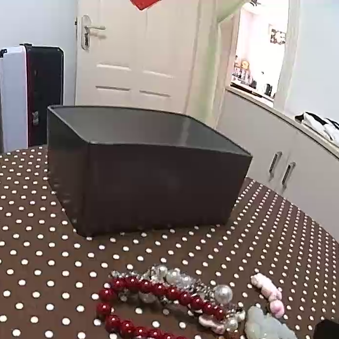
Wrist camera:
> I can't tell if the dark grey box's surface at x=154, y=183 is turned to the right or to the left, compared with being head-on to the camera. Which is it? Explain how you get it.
Normal (right, down, forward): (0.52, 0.46, -0.72)
Result: Right
